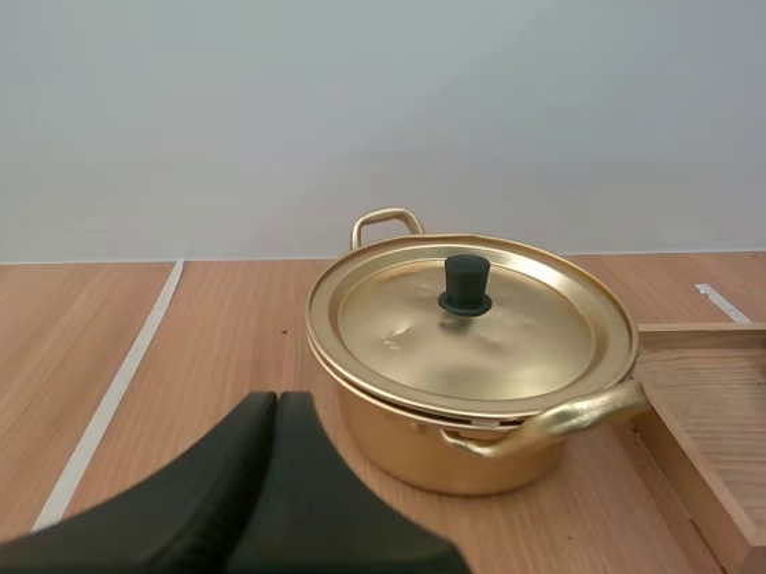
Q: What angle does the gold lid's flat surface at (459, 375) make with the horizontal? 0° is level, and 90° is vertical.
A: 1 degree.
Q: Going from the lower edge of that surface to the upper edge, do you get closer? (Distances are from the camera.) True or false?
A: False.
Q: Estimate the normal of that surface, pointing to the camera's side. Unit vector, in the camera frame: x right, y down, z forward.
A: (0.00, -0.86, -0.52)
